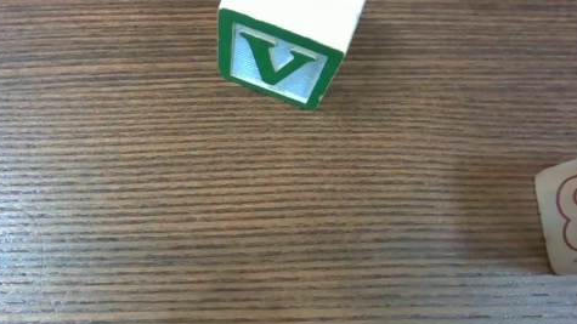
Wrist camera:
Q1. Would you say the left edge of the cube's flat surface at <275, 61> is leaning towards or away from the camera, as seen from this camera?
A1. away from the camera

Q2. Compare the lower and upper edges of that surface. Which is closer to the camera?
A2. the upper edge

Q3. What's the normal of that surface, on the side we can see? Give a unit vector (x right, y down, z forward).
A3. [-0.32, 0.88, -0.34]

